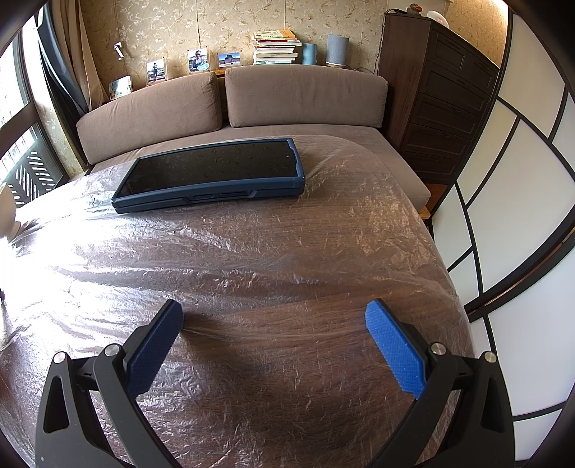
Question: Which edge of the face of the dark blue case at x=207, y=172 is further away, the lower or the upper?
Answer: upper

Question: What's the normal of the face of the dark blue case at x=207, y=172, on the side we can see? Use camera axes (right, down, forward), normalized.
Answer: [0.05, -0.62, -0.78]

